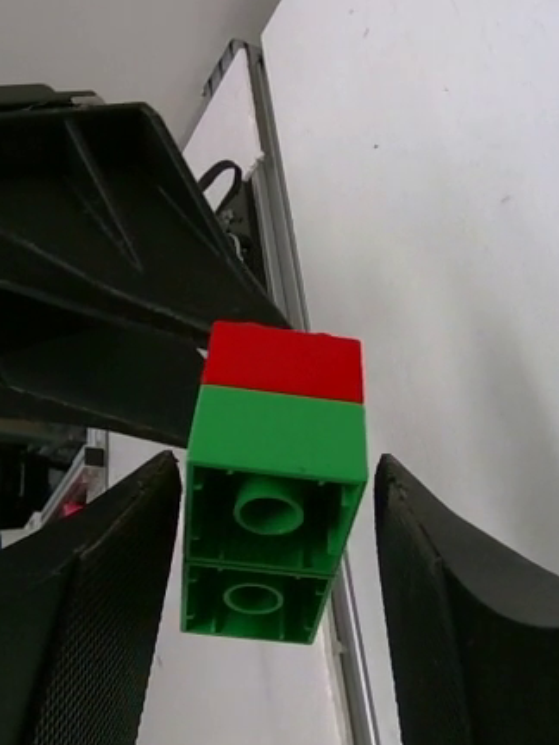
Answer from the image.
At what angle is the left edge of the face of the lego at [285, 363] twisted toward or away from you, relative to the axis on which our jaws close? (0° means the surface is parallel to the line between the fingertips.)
toward by 5 degrees
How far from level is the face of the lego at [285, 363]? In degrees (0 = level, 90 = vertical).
66 degrees
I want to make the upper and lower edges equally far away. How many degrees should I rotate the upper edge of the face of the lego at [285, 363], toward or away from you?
turn it toward me by 46 degrees
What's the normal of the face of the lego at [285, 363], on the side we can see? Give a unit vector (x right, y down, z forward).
[0.07, -0.71, -0.70]
